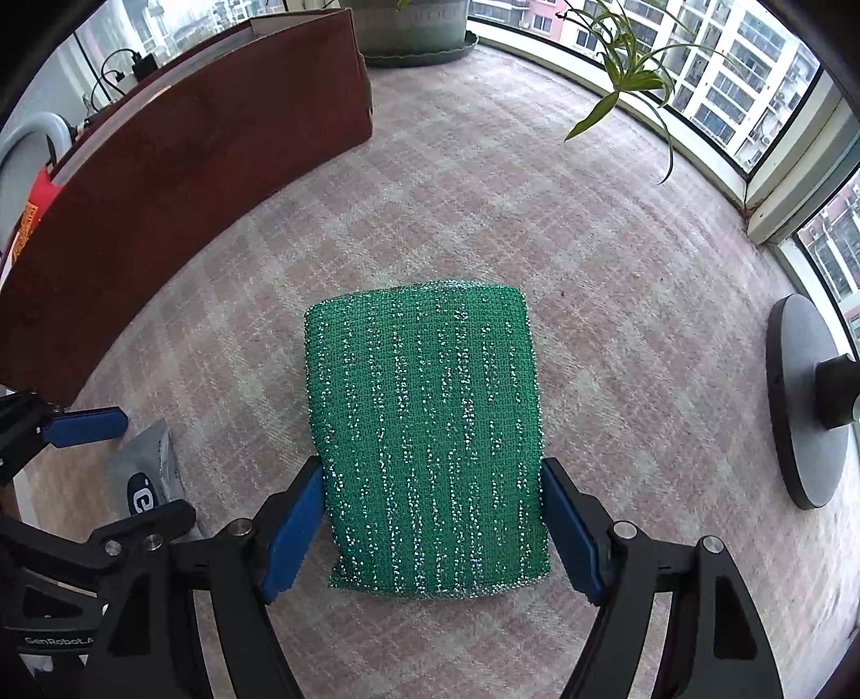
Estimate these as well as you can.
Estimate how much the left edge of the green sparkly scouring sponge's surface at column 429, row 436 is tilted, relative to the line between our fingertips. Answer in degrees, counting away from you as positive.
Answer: 1
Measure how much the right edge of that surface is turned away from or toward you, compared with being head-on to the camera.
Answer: toward me by 1 deg
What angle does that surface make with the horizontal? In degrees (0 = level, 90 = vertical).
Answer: 5 deg
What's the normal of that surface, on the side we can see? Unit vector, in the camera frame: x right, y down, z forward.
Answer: x=-0.02, y=-0.26, z=-0.97
